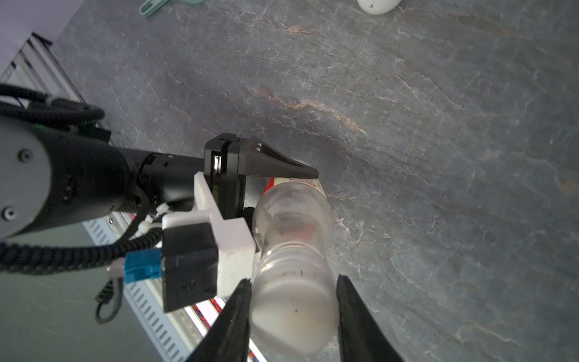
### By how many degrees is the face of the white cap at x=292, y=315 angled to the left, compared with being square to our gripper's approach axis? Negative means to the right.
0

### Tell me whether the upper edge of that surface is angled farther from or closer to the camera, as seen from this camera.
Closer

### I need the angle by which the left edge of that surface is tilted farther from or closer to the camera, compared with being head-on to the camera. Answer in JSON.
{"direction": "farther", "degrees": 1}

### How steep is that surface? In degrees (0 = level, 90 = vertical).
14°

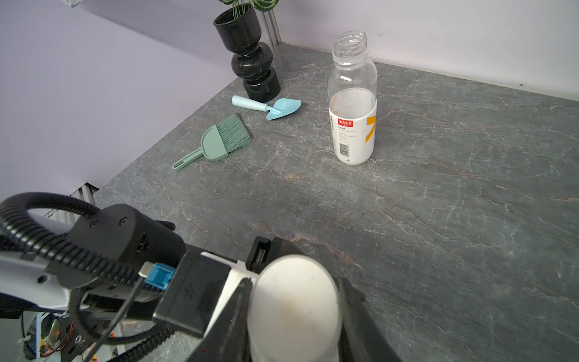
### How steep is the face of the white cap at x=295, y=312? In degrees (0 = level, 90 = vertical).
15°

